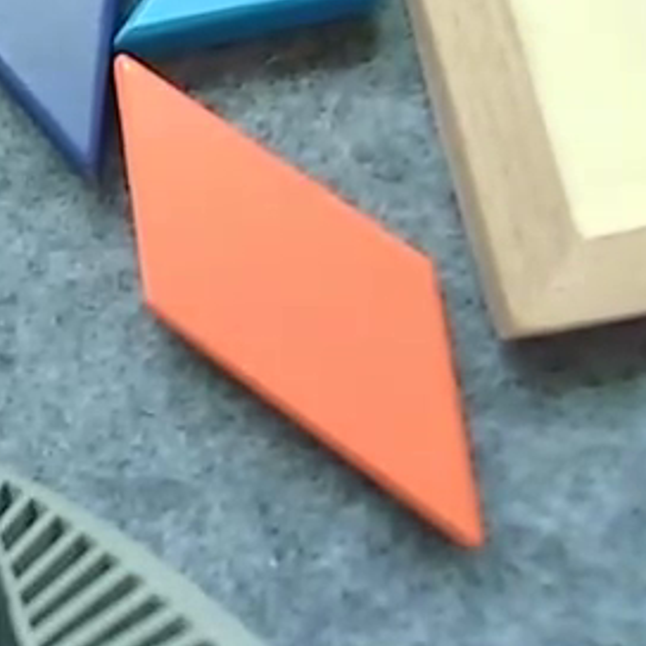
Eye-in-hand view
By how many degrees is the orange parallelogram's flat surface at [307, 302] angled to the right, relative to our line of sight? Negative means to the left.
3

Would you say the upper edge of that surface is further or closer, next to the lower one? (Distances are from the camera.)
further

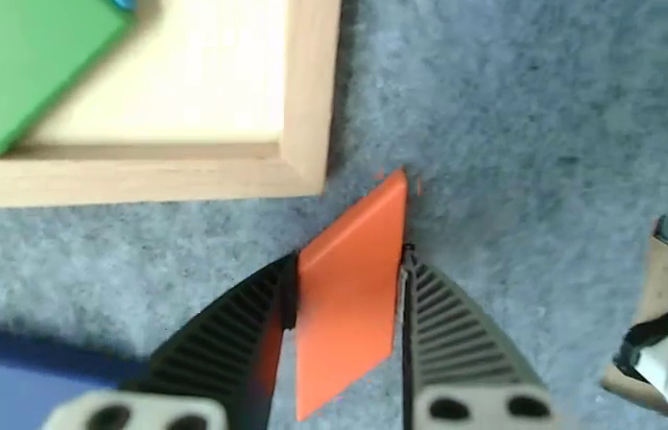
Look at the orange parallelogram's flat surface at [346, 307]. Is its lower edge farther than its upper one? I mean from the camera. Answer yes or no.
yes

